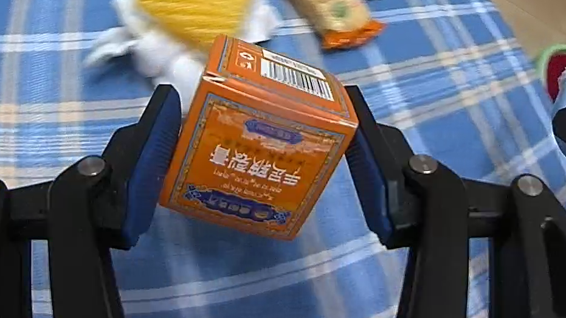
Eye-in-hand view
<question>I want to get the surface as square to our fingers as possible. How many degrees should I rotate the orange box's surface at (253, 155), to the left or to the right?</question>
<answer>Turn it left by 1°</answer>
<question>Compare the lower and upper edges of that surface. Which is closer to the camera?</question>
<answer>Upper</answer>
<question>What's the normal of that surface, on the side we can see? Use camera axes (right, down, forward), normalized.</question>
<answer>x=0.09, y=0.56, z=-0.83</answer>
